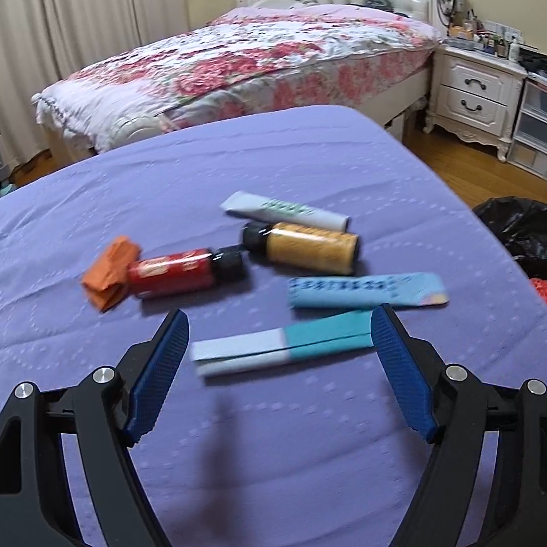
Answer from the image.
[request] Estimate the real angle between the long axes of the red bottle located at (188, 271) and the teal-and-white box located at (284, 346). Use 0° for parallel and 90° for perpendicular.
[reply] 2°.
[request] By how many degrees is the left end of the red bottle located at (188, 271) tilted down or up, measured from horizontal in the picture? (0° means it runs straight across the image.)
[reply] 11° down.
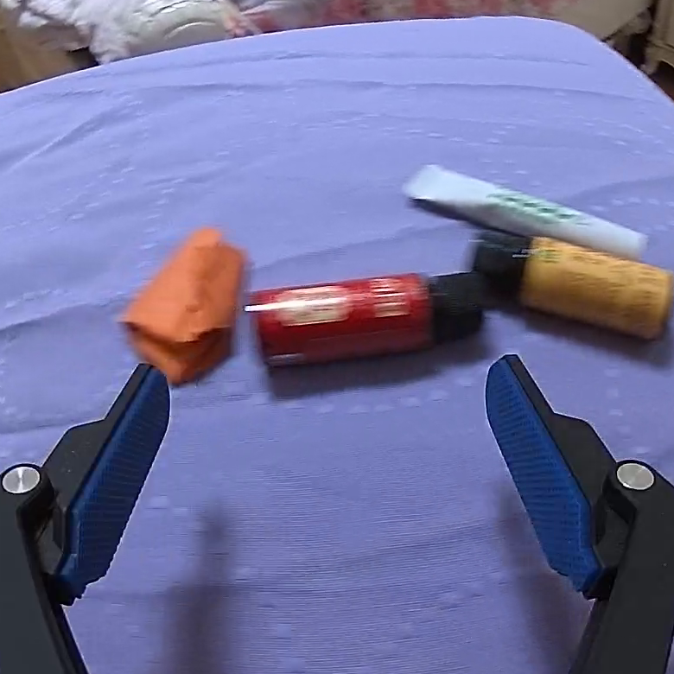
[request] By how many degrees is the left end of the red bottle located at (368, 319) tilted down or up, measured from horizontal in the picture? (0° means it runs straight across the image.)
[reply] 8° down.
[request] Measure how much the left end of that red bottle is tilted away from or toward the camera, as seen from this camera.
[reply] 8° toward.
